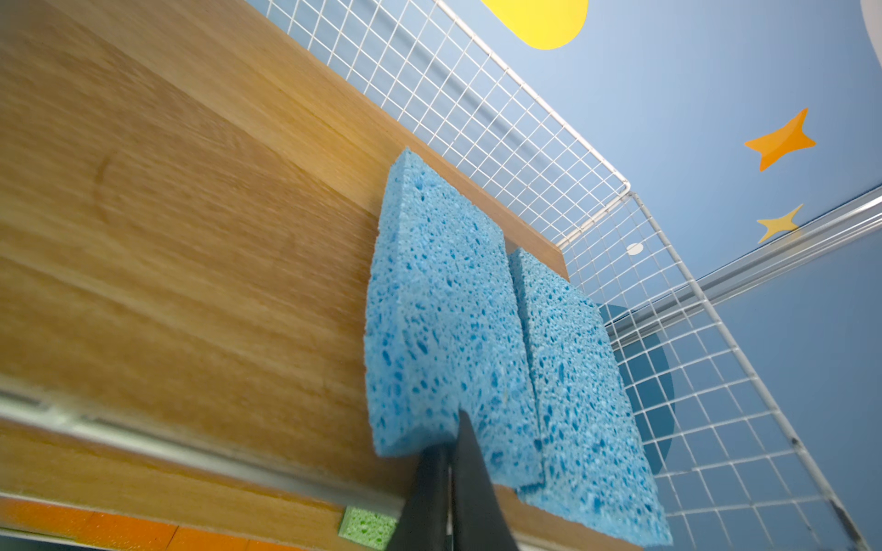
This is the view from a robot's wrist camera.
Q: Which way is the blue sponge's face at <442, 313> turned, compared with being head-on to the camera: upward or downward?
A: Upward.
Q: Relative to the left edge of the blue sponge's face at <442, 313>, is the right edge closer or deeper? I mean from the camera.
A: Deeper.
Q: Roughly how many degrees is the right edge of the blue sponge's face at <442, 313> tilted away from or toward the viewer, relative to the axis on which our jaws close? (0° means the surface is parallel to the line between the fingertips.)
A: Away from the viewer by 44 degrees.
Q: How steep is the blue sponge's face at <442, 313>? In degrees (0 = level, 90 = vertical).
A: 8 degrees.
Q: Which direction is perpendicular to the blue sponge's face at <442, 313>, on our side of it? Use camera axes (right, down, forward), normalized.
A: x=0.69, y=-0.46, z=-0.56
